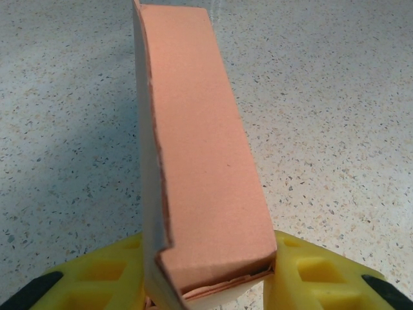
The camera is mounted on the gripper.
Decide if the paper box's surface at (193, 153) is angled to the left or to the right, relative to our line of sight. right
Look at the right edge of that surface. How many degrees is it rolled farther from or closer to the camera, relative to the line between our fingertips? farther by 12°
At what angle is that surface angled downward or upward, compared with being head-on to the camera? up by 35°
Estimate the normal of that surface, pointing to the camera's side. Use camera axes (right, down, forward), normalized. [0.20, -0.56, -0.81]
